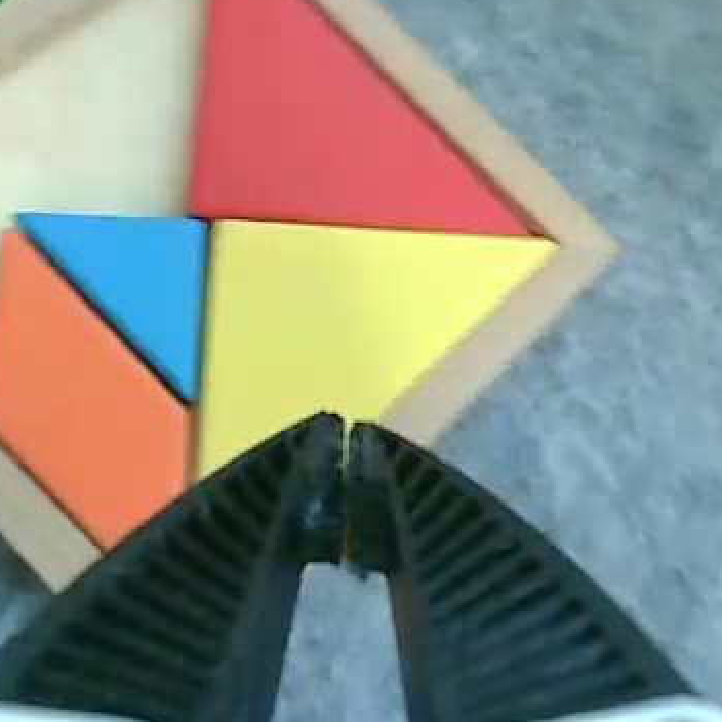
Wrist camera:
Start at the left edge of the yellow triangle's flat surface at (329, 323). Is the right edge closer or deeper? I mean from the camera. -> Deeper.
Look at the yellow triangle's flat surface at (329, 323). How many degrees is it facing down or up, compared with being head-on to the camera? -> Up by 12°.
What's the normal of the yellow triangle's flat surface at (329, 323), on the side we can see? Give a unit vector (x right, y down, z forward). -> (0.18, -0.17, -0.97)
